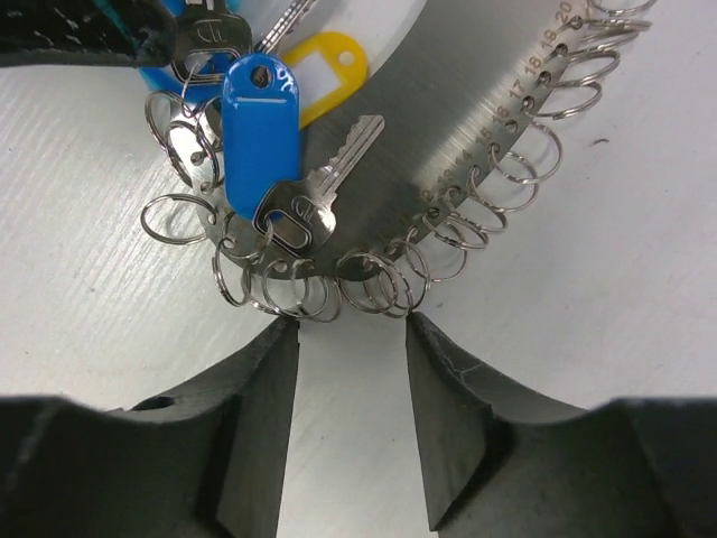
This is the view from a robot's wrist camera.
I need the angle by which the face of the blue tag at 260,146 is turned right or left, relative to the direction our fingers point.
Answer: 20° right
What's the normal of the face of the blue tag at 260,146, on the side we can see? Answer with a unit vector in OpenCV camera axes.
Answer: [0.31, 0.35, -0.88]
